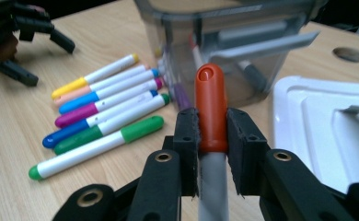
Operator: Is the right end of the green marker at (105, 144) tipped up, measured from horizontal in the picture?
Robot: Yes
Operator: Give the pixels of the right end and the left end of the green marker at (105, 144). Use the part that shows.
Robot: (163, 119) and (29, 176)
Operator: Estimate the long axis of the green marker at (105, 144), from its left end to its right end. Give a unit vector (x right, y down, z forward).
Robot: (0.90, -0.38, 0.23)
